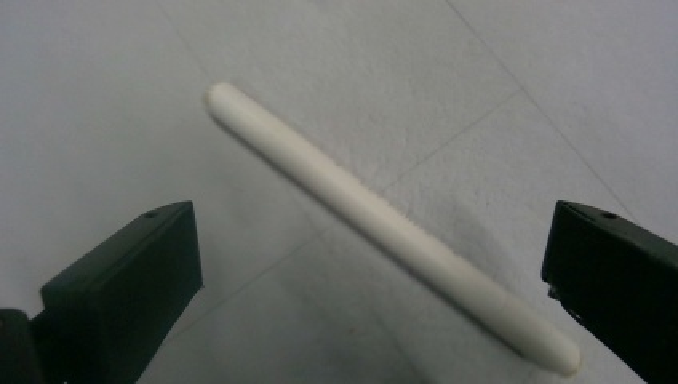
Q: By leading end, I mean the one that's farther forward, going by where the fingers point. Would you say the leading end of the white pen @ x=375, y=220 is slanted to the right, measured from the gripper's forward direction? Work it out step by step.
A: Ends: left x=206, y=91; right x=577, y=372
Axis, right to left (right, down, forward): [-0.79, -0.60, 0.10]
Fingers: [-0.01, -0.31, 0.95]
Result: No.
